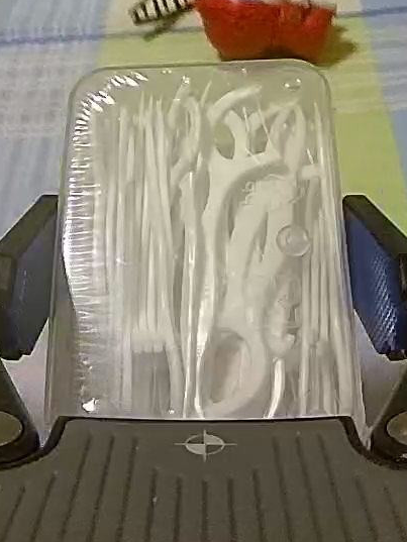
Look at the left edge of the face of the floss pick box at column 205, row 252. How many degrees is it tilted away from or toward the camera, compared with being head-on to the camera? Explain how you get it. Normal (right, down, forward): [-0.04, -0.34, -0.94]
Result: 2 deg away from the camera
